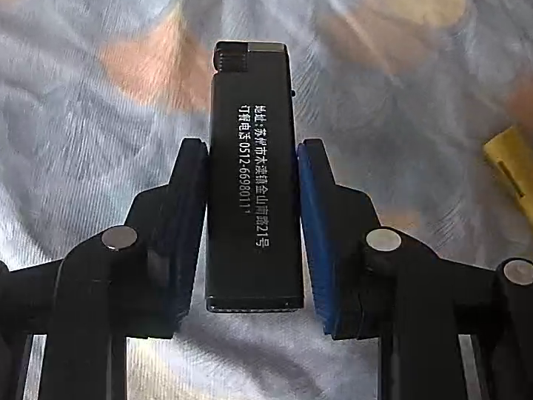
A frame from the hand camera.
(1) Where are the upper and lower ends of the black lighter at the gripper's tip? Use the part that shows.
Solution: <255, 41> and <249, 312>
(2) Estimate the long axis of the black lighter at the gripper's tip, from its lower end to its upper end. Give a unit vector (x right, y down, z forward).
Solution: (0.00, -0.93, 0.36)
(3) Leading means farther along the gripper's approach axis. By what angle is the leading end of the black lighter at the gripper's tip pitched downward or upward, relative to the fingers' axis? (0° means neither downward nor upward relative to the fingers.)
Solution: 33 degrees up
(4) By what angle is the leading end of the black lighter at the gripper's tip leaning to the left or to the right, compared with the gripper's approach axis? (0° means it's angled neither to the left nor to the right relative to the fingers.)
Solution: 2 degrees right
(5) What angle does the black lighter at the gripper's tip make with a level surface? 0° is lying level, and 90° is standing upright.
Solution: 1 degree
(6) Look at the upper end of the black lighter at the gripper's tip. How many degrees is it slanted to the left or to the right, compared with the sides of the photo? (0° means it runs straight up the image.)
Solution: 1 degree right
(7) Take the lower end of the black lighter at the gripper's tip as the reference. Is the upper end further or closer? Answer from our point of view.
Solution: Further
